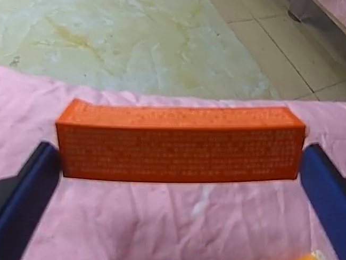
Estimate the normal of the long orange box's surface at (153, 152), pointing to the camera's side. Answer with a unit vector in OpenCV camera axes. x=0.02, y=0.40, z=-0.92
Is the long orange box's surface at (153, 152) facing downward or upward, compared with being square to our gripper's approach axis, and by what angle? upward by 3°
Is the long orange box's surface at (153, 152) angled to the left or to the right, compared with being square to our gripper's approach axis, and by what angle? to the right by 1°
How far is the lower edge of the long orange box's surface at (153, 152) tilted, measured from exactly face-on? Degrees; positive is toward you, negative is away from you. -27
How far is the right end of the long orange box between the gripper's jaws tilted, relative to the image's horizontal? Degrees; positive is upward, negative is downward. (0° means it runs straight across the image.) -2
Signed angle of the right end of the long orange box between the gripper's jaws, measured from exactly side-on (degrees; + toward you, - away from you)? -3
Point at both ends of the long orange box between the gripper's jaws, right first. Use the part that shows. (306, 146) and (54, 137)
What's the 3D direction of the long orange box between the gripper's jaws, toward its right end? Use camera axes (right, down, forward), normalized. x=1.00, y=0.04, z=0.02
